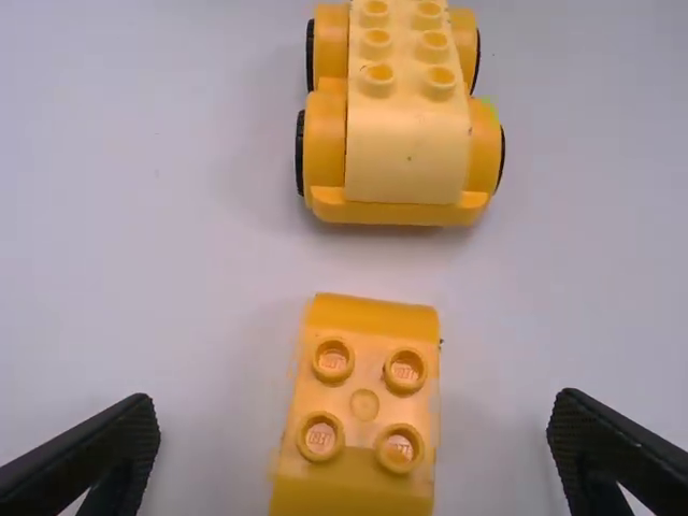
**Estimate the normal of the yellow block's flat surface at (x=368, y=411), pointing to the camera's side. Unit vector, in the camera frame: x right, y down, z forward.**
(-0.02, -0.49, -0.87)

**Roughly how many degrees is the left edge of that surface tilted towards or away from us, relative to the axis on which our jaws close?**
towards us by 1 degree

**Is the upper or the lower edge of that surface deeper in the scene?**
the upper edge

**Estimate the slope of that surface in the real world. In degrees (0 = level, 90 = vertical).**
2 degrees

